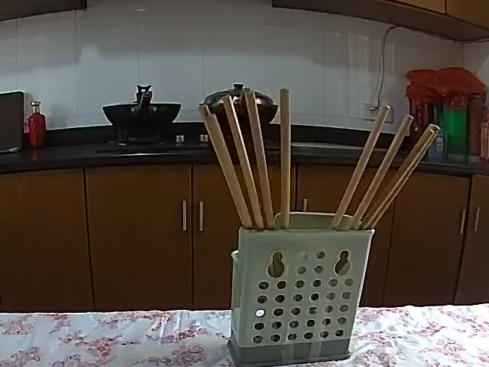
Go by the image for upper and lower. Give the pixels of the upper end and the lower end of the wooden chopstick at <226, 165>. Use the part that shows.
<203, 103> and <248, 228>

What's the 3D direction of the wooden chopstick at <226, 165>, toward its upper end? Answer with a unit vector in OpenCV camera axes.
(-0.26, -0.81, -0.53)

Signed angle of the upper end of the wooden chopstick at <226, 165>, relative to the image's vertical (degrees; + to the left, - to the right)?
20

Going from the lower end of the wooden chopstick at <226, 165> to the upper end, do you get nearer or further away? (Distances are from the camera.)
Nearer

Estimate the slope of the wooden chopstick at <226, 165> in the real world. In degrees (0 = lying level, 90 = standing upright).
60°

